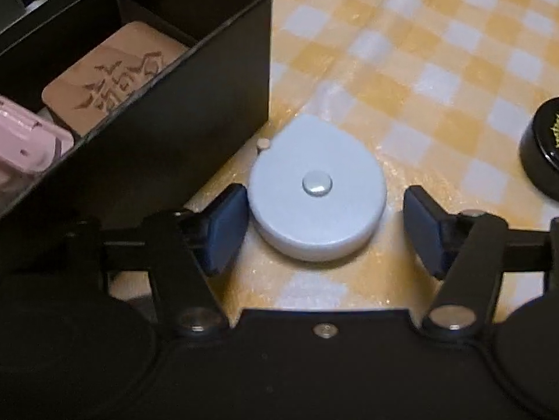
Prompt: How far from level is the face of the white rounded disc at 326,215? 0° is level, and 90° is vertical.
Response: 4°.

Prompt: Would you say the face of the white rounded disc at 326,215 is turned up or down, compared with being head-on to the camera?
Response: Up.

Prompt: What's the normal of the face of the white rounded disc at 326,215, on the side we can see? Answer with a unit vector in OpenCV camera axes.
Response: (-0.01, -0.41, -0.91)

